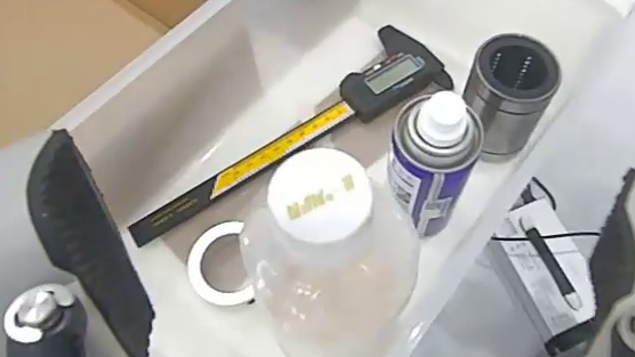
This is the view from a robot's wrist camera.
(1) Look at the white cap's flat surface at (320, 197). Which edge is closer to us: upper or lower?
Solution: Lower.
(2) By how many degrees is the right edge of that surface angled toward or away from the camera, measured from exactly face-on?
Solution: 0°.
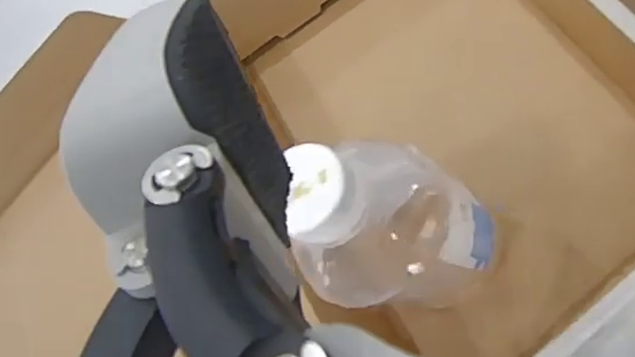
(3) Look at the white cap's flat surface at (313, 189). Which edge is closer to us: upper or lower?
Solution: Lower.
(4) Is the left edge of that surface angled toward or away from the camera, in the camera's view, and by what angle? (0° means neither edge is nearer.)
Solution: Away by 27°.
